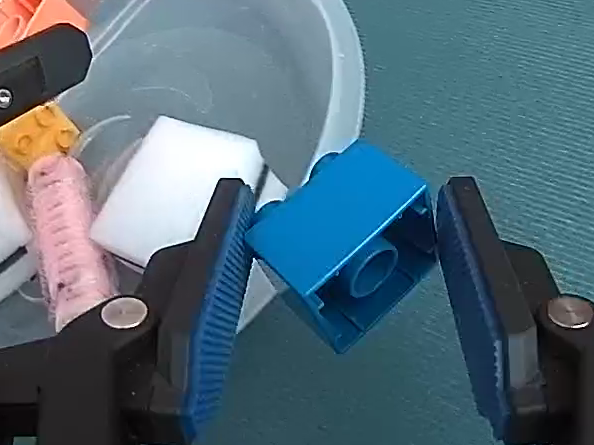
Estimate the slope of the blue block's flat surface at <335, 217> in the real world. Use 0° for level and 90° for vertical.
6°.
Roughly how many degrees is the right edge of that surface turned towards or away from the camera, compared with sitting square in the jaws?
13° towards the camera.
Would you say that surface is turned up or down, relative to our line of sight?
Up.
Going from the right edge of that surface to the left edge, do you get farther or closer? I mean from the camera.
Farther.
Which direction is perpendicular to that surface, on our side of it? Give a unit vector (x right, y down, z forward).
[-0.26, -0.56, -0.79]
